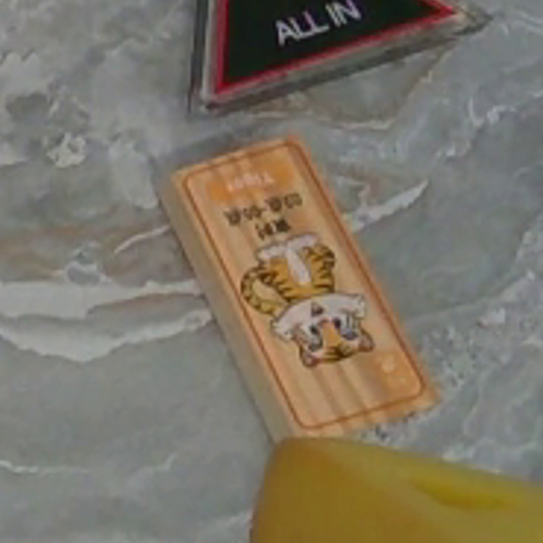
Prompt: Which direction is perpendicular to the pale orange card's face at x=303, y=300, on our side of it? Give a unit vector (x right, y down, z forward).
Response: [0.27, -0.23, -0.94]

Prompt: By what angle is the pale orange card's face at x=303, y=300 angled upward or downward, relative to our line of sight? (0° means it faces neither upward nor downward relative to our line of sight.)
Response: Up by 12 degrees

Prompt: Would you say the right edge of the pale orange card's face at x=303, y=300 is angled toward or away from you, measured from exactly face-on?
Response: Away

